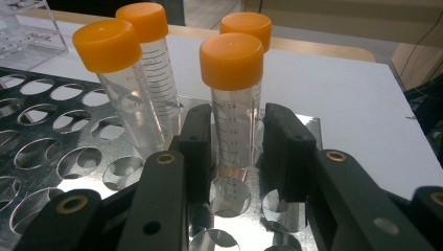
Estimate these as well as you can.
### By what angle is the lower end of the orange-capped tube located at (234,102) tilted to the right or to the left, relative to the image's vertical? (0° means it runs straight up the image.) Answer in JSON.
{"direction": "right", "degrees": 3}

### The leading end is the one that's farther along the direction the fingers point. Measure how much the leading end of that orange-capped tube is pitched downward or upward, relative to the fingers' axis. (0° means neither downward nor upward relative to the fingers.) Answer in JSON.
{"direction": "down", "degrees": 62}

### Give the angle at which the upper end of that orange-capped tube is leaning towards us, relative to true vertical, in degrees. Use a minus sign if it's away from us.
4

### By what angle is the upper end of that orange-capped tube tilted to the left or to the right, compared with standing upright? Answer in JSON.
{"direction": "left", "degrees": 5}

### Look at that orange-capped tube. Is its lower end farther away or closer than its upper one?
farther away

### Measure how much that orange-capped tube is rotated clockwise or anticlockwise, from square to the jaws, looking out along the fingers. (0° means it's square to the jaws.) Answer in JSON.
{"direction": "anticlockwise", "degrees": 6}

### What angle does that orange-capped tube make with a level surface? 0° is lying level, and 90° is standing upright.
84°

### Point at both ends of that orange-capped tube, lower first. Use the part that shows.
(237,168) and (231,34)

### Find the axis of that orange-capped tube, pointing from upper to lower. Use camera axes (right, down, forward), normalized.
[0.08, 0.69, 0.72]

